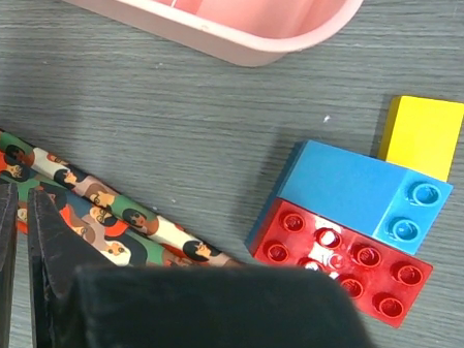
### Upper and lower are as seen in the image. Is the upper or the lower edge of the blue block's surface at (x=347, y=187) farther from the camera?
Upper.

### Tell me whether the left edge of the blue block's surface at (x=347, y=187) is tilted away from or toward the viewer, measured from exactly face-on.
Away.

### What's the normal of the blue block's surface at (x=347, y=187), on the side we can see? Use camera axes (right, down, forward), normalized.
[-0.56, -0.29, -0.78]

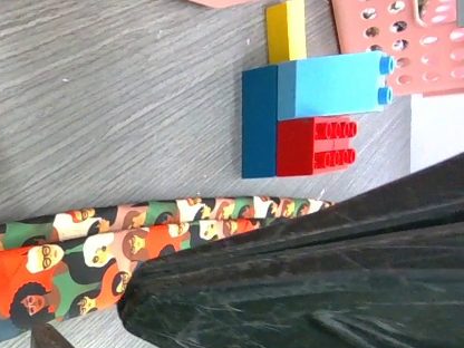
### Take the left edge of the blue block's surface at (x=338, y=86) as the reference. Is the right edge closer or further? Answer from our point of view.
Further.

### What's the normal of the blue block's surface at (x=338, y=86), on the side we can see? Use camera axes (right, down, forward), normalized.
[0.38, 0.01, -0.93]

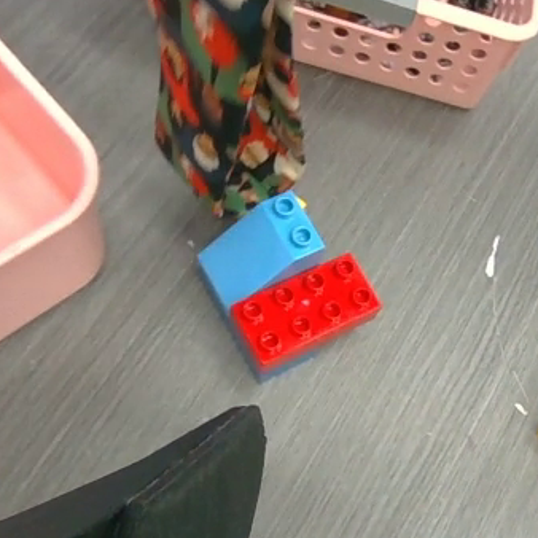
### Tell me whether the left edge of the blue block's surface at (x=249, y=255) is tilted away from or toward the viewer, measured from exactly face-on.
Away.

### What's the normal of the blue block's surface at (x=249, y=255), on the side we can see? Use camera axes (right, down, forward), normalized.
[-0.57, 0.00, -0.82]

